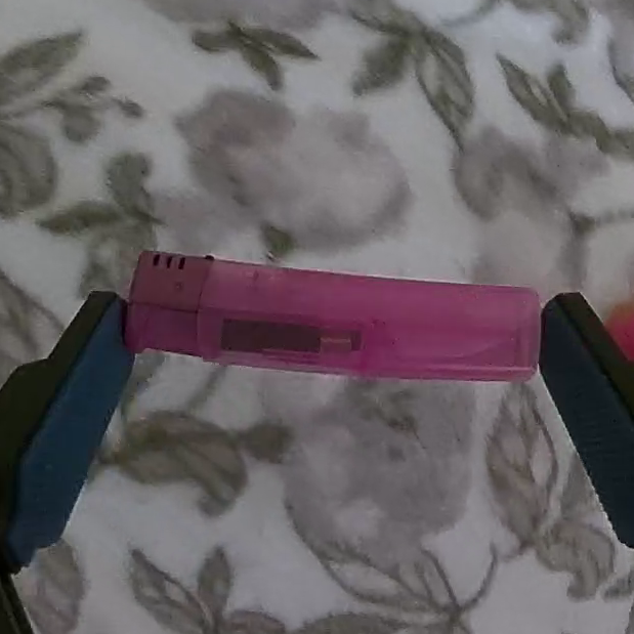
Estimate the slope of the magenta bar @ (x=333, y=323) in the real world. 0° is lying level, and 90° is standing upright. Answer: 11 degrees.
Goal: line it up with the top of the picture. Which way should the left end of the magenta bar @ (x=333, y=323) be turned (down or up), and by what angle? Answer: Turn it down by 6 degrees.
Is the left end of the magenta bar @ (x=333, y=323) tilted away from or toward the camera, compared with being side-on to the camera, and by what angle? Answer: Toward the camera by 3 degrees.
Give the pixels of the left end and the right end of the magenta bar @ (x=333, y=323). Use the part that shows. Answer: (x=128, y=295) and (x=539, y=337)
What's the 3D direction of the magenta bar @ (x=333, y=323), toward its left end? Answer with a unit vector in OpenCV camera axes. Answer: [-0.99, -0.11, -0.02]
